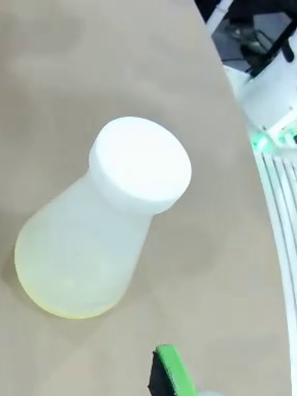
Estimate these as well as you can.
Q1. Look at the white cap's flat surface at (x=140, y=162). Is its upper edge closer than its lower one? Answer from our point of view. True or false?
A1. false

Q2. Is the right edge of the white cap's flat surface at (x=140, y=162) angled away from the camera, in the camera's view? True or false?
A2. true

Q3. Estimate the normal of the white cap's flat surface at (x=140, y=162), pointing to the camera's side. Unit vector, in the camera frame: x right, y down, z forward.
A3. [0.40, -0.49, -0.77]

